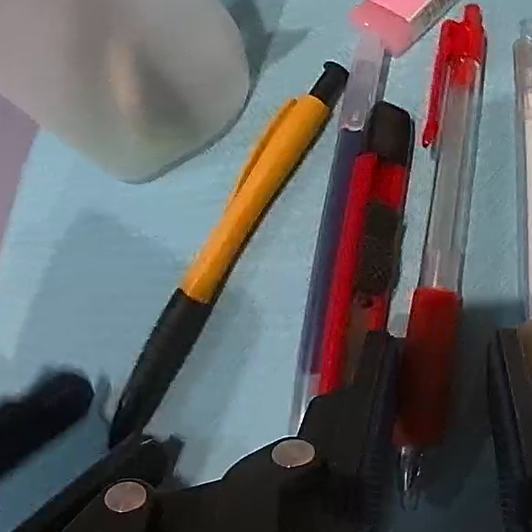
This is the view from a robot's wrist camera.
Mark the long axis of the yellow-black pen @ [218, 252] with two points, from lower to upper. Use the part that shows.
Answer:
[117, 448] and [338, 63]
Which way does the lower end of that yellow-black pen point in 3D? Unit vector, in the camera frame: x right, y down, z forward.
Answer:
x=-0.51, y=0.86, z=0.01
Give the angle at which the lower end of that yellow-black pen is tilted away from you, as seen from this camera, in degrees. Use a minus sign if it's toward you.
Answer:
2
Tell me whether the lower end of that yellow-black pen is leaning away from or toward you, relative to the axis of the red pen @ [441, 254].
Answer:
away
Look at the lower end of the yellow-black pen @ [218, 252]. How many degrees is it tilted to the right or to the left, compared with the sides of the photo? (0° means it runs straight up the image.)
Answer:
30° left
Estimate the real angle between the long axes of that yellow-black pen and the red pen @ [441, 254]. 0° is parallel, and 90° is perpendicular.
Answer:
24°
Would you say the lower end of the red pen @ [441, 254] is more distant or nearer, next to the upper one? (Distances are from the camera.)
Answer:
nearer
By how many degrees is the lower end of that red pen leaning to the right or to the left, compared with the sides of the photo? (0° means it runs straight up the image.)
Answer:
6° left
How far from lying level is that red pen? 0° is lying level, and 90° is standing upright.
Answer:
2°
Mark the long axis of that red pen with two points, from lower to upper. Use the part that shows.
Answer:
[414, 503] and [467, 4]
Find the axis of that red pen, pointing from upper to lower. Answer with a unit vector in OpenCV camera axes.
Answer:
x=-0.20, y=0.94, z=-0.26
